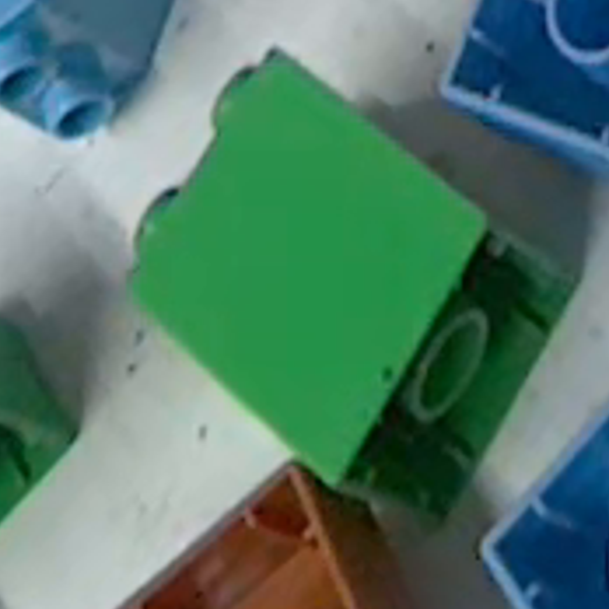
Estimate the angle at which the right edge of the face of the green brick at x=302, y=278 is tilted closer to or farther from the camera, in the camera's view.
27 degrees closer to the camera

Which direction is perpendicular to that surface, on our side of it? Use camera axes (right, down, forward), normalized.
(-0.44, -0.21, -0.87)

